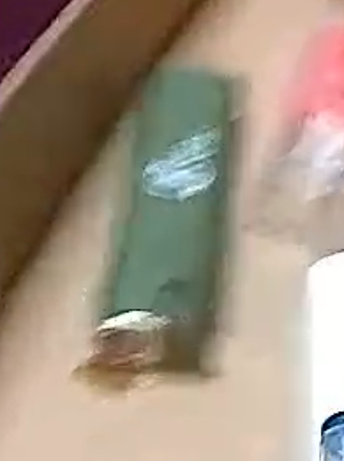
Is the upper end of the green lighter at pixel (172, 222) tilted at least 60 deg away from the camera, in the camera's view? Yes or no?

no

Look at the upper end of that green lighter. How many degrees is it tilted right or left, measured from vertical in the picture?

7 deg right

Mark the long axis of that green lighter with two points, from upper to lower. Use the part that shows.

(192, 66) and (156, 378)

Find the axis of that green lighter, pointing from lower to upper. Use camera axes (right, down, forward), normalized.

(0.08, -0.71, 0.70)

